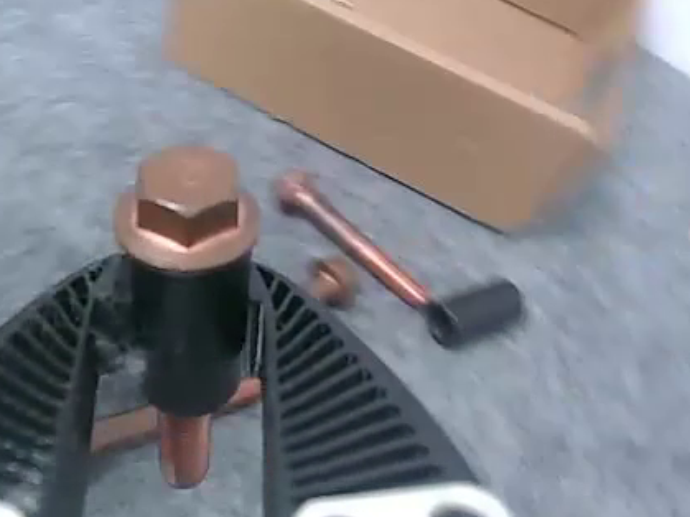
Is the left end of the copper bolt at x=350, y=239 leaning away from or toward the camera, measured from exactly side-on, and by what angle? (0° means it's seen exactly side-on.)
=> 5° away
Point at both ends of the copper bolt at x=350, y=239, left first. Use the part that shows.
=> x=278, y=178 and x=426, y=304
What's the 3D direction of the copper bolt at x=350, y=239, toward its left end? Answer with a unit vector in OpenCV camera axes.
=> [-0.75, -0.65, 0.07]
